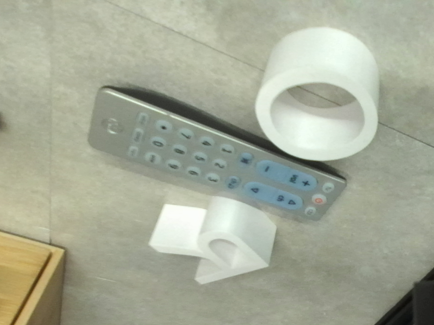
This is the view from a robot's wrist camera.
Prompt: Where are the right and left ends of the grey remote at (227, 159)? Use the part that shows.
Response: (339, 202) and (92, 107)

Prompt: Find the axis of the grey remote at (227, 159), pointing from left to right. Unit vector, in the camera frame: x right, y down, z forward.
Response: x=0.93, y=0.34, z=0.10

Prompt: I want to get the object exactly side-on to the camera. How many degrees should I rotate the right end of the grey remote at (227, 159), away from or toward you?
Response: turn it 7° toward me

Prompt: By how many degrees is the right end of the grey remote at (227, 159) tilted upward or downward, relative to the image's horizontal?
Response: 21° downward

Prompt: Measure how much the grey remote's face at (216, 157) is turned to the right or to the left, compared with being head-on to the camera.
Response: 12° to the left

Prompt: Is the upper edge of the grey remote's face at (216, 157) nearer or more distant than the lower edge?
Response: nearer

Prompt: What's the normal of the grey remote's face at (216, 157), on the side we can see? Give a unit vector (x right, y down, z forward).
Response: x=-0.15, y=0.67, z=-0.72

